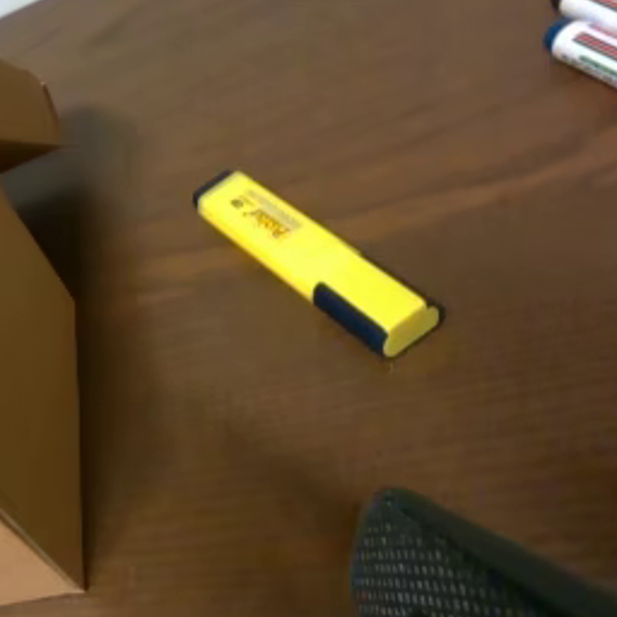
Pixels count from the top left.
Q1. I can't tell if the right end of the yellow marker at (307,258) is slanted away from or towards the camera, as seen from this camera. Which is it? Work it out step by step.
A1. Ends: right (420,342); left (204,180)
Axis, left to right (right, down, forward): [0.59, 0.52, -0.62]
Result: Towards

